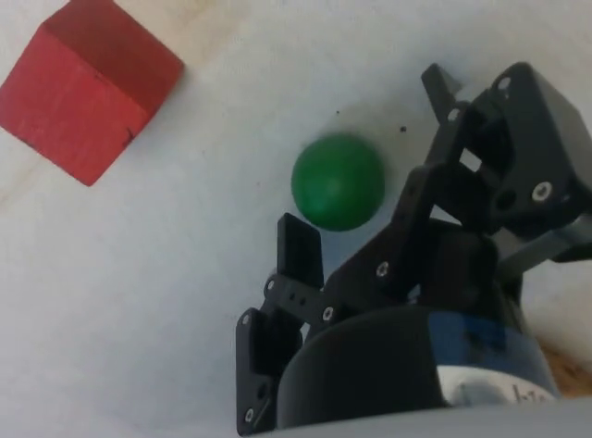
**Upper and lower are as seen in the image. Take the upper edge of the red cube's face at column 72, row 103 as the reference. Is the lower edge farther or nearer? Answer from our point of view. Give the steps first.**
Normal (right, down, forward): x=-0.07, y=0.62, z=-0.78
Result: farther

